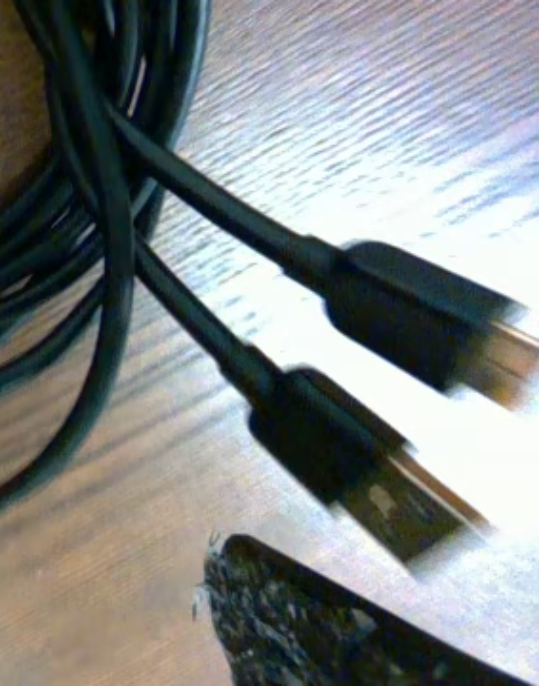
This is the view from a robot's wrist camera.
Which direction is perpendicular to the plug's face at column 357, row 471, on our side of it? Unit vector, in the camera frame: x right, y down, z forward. x=-0.49, y=0.20, z=-0.85
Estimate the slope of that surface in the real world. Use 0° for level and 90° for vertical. 64 degrees
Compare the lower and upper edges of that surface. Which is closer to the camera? The upper edge
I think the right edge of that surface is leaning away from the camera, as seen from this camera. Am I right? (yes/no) No
